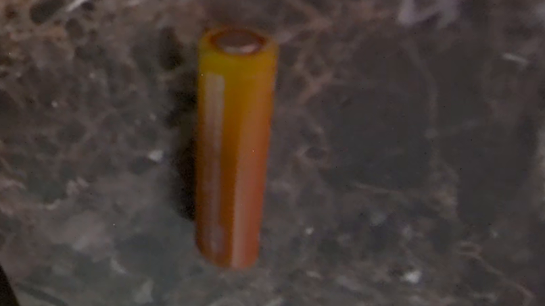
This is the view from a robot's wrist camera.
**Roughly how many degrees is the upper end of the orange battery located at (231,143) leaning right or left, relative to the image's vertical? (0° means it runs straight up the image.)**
Right by 3 degrees.

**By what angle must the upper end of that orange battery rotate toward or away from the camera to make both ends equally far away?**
Turn it away from the camera by 41 degrees.

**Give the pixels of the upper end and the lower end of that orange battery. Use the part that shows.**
(236,27) and (224,267)

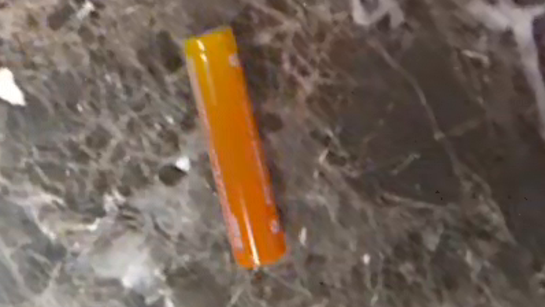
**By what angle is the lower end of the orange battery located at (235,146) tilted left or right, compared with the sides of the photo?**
Right by 13 degrees.

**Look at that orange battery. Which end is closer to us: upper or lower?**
Upper.

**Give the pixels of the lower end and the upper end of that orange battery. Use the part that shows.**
(263,267) and (208,31)

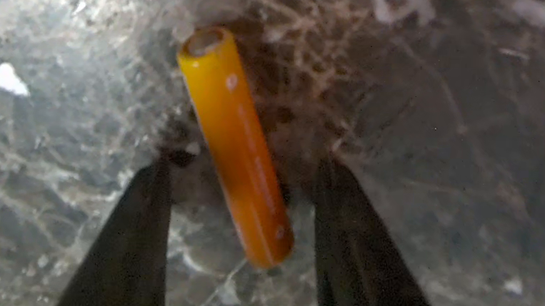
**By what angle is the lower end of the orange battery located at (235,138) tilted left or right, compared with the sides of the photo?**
Right by 17 degrees.

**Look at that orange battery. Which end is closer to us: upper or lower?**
Upper.

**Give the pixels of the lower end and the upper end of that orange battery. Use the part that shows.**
(274,265) and (202,29)

